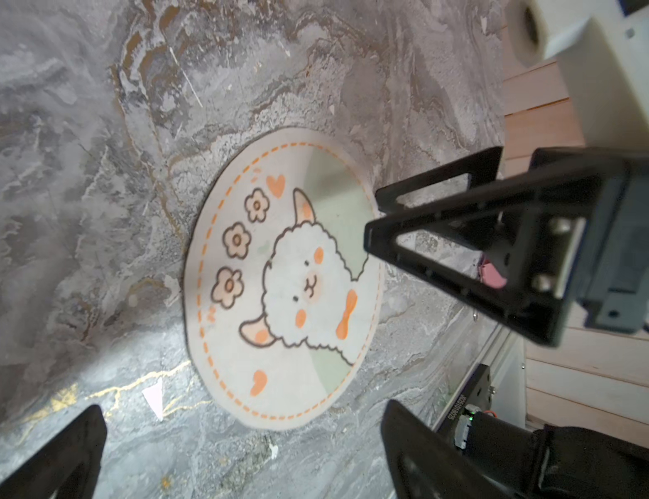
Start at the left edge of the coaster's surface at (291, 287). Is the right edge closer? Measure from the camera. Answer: no
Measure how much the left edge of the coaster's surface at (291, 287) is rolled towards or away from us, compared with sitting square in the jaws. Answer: 34 degrees towards us
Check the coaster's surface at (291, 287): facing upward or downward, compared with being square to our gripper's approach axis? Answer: upward
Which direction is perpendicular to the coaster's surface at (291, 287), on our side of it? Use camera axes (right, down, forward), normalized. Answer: x=0.77, y=0.05, z=-0.64
